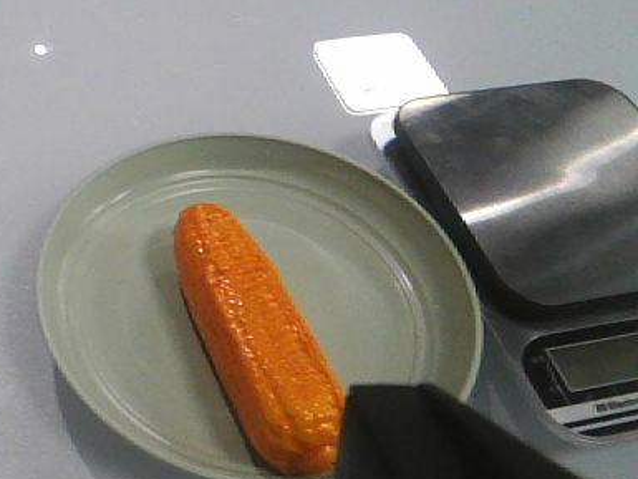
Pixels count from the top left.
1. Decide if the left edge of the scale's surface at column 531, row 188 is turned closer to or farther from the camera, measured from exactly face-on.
Closer
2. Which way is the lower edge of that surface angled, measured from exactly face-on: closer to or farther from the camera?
Closer
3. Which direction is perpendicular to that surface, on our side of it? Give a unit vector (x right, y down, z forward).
[0.23, -0.64, -0.73]
